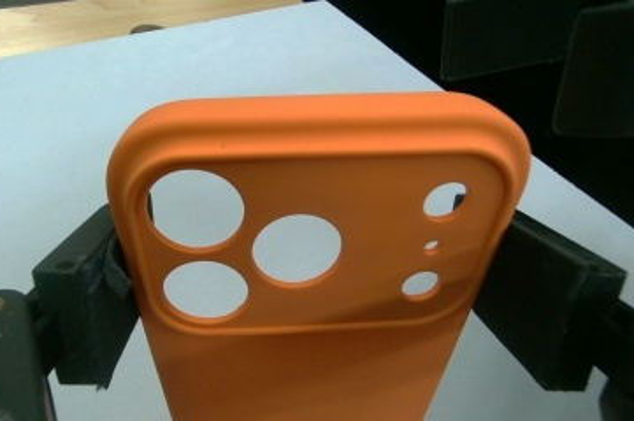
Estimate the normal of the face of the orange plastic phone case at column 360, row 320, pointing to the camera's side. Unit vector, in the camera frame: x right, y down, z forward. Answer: x=0.17, y=0.49, z=-0.86
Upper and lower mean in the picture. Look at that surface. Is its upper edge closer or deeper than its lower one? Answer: Closer.
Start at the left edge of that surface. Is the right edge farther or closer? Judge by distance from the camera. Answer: Farther.
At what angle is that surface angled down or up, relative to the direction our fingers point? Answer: 12 deg down.
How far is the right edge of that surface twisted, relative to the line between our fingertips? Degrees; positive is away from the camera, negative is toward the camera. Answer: 3
